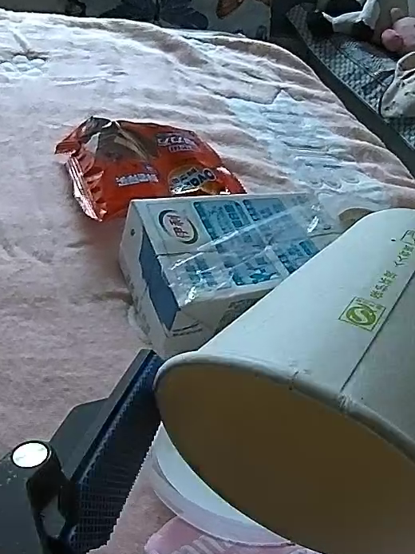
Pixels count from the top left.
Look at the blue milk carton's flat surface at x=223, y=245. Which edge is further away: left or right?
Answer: Right
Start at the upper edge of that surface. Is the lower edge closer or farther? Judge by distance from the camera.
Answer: Closer
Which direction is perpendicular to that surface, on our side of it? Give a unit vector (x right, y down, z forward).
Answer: x=0.26, y=-0.65, z=-0.72
